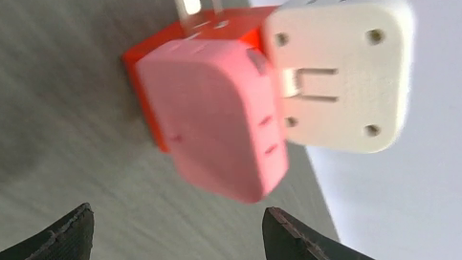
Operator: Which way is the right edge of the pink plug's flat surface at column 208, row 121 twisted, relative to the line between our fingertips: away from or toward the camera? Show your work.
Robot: Normal (right, down, forward): x=-0.58, y=0.52, z=-0.63
Line between the fingertips: x=0.99, y=0.01, z=0.12
Result: toward the camera
